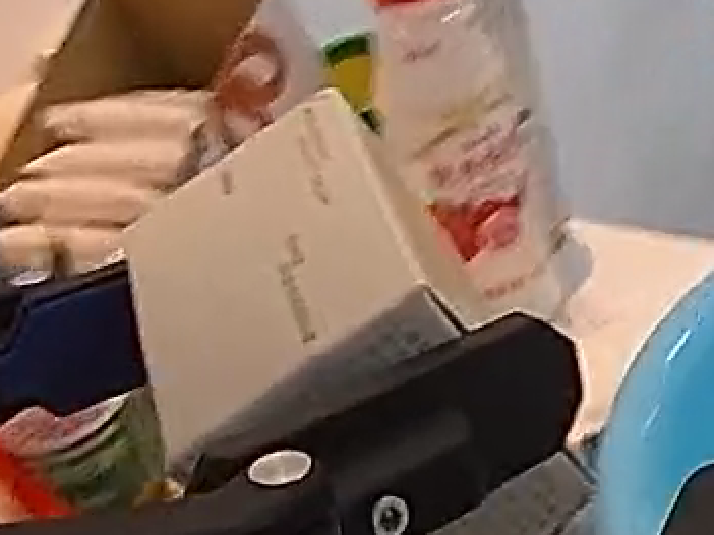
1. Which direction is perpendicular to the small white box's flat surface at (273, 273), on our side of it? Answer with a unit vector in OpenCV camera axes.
(-0.50, -0.61, -0.62)
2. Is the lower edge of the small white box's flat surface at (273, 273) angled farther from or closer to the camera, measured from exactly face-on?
Closer to the camera
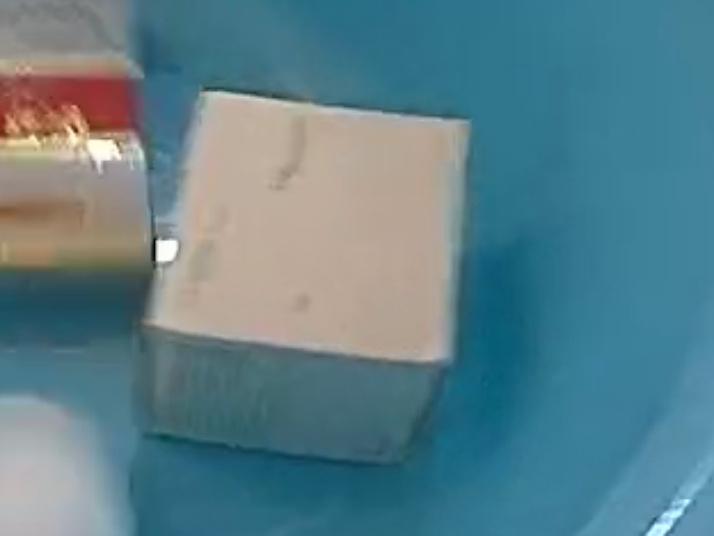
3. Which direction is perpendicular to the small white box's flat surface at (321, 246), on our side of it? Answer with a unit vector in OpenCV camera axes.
(0.11, -0.48, -0.87)
